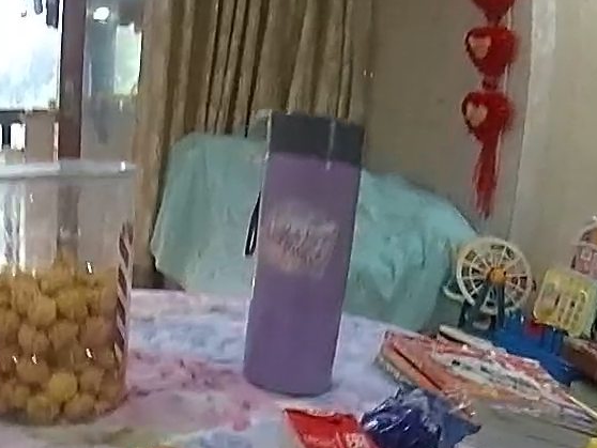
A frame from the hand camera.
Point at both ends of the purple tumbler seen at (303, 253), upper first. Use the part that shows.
(318, 114) and (282, 395)

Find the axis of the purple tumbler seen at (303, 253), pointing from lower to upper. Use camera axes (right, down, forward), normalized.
[0.14, -0.99, -0.03]

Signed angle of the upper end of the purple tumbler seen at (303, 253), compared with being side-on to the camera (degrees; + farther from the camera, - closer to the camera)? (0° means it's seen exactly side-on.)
-5

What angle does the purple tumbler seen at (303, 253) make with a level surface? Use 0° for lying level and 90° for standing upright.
88 degrees.

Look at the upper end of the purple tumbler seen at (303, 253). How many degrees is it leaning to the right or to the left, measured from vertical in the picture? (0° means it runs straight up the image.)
7 degrees right.

